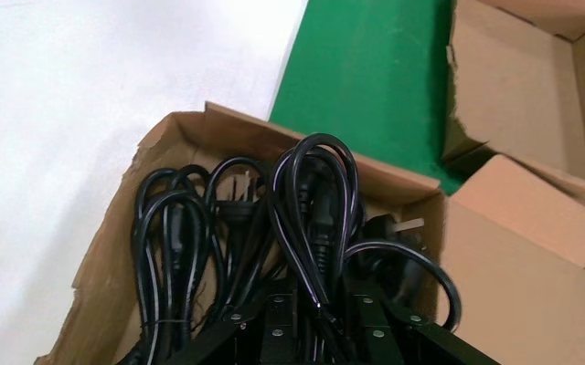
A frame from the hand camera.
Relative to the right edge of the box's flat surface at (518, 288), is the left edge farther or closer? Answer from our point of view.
Closer
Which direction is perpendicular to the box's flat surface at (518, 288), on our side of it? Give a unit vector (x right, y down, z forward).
[0.45, -0.18, -0.88]
